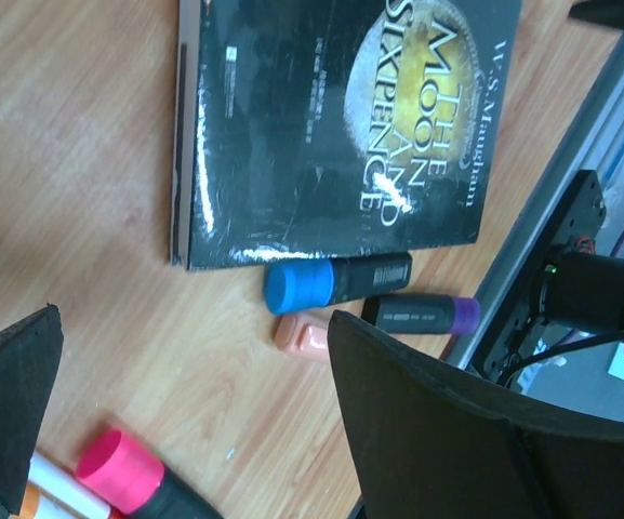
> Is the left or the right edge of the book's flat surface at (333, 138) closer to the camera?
Left.
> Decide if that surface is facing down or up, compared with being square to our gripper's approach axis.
Up.
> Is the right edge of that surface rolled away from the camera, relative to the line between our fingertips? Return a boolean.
True
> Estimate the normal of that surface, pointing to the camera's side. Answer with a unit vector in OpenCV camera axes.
(0.69, 0.23, -0.69)
